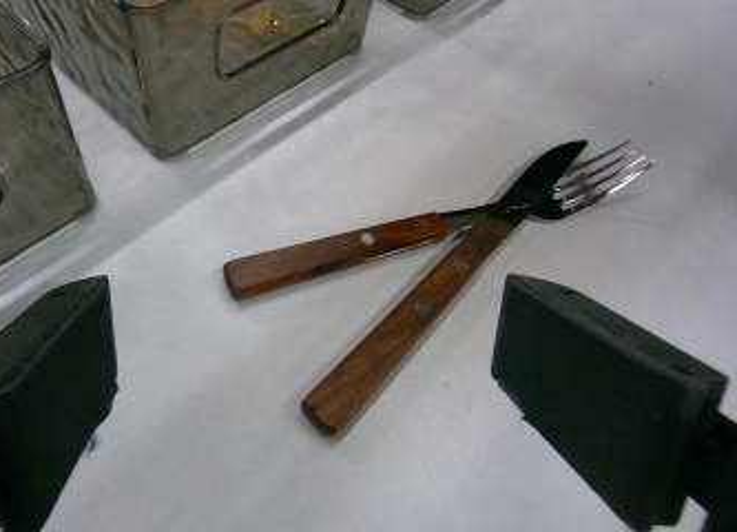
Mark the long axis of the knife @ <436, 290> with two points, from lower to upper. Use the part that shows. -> <314, 423> and <576, 136>
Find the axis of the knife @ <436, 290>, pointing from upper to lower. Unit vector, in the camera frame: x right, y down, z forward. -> x=-0.60, y=0.58, z=-0.56
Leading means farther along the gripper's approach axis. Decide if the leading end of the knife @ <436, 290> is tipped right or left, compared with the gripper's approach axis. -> Right.
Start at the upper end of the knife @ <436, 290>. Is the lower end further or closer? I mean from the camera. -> Closer.
